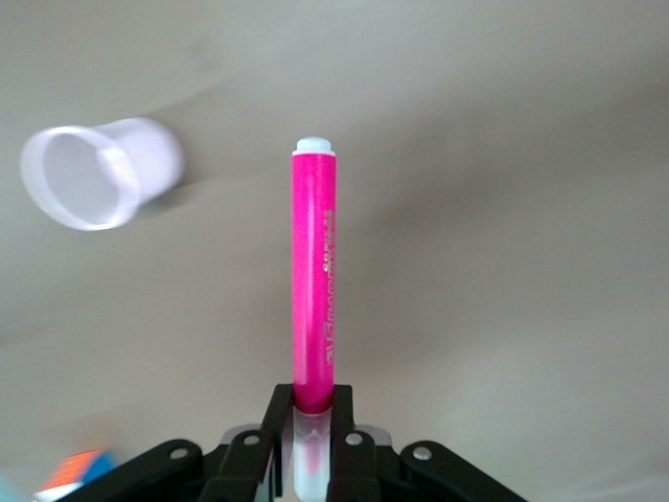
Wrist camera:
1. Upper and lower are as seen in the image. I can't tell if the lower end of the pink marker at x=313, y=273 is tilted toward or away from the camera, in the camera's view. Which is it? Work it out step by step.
Ends: lower x=312, y=413; upper x=314, y=137
Axis, upper to lower (right, down, forward): [-0.02, 0.99, 0.12]
Result: away from the camera
